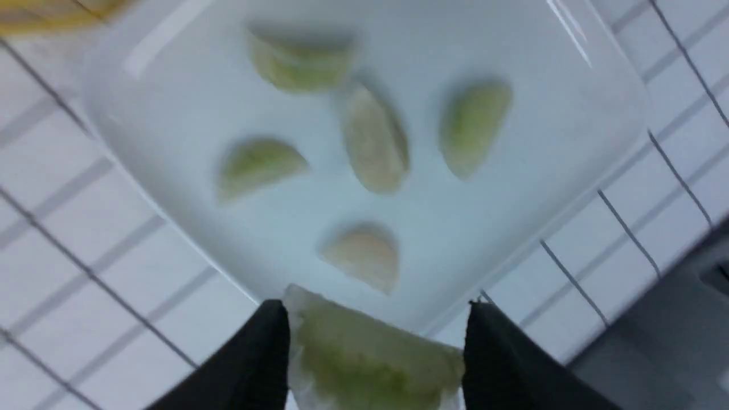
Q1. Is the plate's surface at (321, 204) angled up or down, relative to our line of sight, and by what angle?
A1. 6° down

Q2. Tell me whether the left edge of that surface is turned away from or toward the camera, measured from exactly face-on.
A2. toward the camera

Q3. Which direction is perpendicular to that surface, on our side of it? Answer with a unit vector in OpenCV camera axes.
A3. [0.23, 0.11, -0.97]

